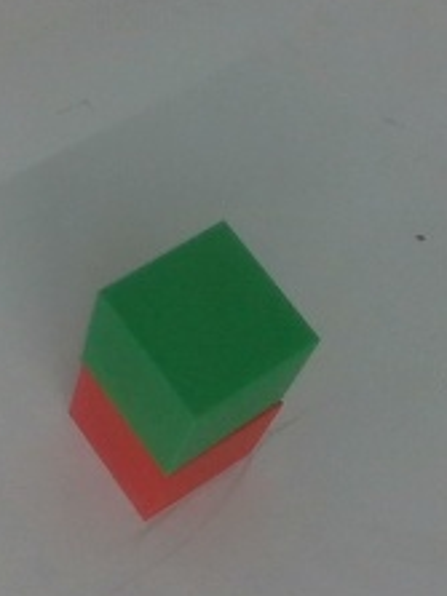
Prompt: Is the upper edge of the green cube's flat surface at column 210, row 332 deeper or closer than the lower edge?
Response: deeper

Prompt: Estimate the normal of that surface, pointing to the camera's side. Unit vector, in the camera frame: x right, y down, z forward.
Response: x=0.14, y=-0.39, z=-0.91

